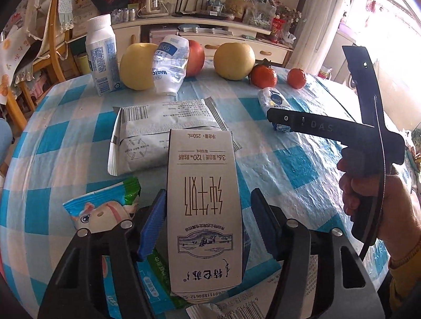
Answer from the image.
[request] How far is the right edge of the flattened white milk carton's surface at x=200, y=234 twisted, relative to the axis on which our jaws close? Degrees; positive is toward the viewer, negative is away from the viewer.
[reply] -6
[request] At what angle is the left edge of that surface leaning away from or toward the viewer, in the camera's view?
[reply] toward by 3°
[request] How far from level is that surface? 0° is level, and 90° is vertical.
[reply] 11°
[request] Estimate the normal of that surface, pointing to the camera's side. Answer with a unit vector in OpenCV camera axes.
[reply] [0.11, -0.39, -0.91]
